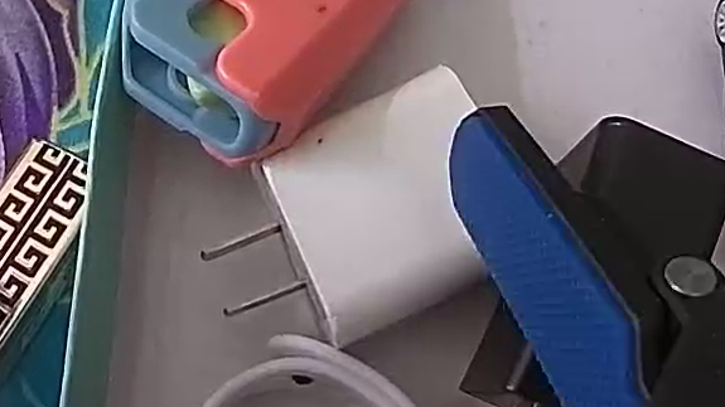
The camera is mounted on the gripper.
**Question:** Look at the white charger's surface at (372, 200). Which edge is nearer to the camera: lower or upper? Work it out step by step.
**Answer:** Normal (right, down, forward): x=0.10, y=-0.26, z=-0.96
Result: lower

